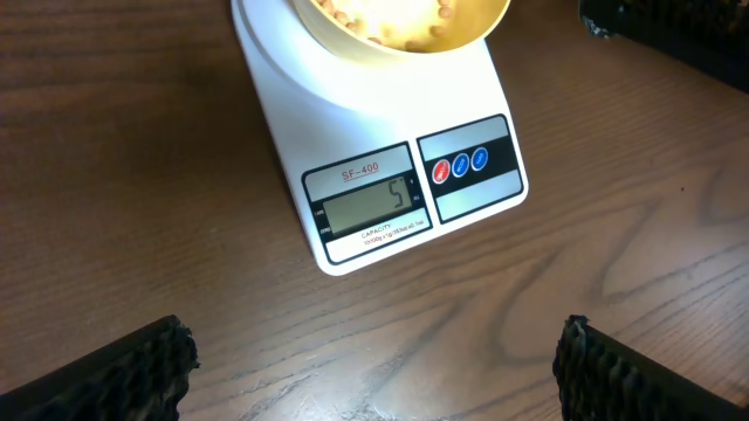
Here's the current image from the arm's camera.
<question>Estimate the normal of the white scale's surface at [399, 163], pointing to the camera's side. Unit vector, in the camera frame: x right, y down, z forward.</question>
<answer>[0.31, 0.00, -0.95]</answer>
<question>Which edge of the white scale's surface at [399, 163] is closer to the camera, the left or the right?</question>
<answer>Left</answer>
